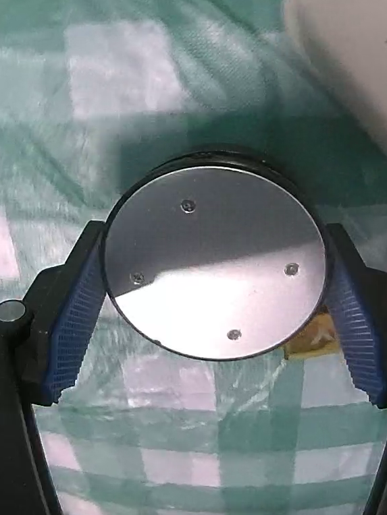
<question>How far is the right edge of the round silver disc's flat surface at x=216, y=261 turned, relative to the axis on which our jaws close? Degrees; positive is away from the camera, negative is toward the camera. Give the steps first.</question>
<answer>Normal (right, down, forward): x=-0.12, y=0.43, z=-0.89
Line between the fingertips: x=1.00, y=0.01, z=-0.05
Result: -4</answer>
